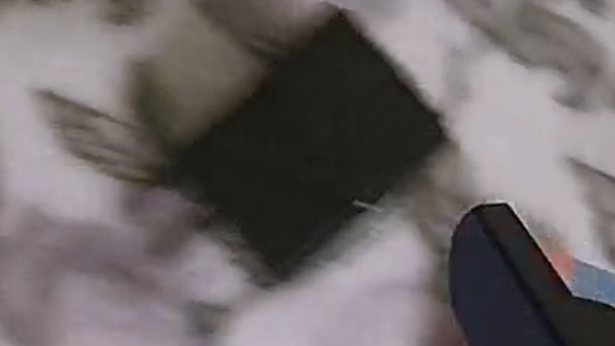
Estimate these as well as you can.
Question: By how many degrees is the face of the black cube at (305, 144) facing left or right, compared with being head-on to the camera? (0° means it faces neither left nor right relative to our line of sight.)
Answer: 12° right

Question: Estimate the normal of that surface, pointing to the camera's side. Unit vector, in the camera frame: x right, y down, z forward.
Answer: (0.21, -0.13, -0.97)

